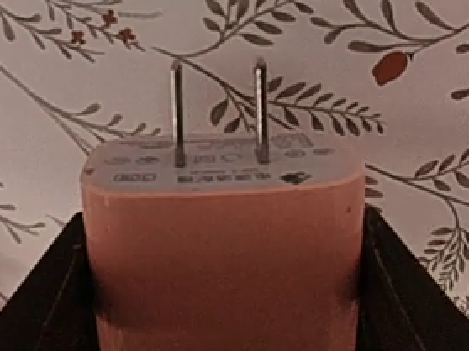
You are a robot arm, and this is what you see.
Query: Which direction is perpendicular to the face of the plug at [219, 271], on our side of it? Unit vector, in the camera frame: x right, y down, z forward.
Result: x=0.05, y=0.42, z=-0.90
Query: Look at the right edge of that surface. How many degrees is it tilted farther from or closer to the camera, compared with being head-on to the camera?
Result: 1° farther from the camera
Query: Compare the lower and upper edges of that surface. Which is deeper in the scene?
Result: the lower edge
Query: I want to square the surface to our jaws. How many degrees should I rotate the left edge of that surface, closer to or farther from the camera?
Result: turn it 1° farther from the camera
